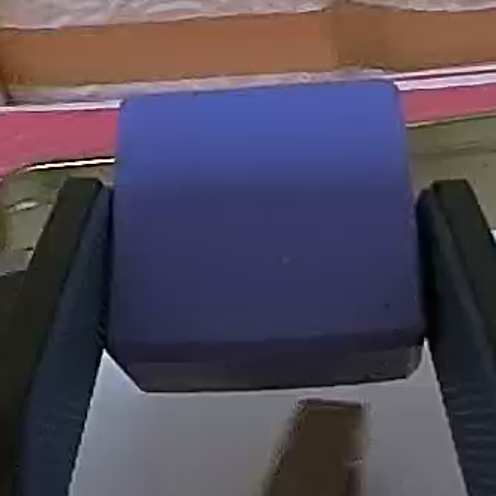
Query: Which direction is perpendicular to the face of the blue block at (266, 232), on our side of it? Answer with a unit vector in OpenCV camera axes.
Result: x=-0.11, y=-0.36, z=-0.93
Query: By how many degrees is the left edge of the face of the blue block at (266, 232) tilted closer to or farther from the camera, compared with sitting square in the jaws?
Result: Farther by 6 deg
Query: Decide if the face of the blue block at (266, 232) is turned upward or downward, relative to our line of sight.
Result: Up
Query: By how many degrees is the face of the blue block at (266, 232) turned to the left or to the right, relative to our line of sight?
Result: Left by 6 deg
